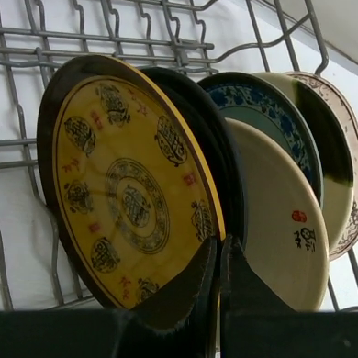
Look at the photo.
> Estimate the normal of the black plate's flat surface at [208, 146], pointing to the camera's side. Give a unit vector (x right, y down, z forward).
[-0.54, 0.00, -0.84]
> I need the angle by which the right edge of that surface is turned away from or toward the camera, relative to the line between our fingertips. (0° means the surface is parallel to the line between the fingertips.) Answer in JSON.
{"direction": "toward", "degrees": 24}
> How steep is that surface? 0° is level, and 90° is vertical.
60°
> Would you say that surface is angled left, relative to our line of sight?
yes
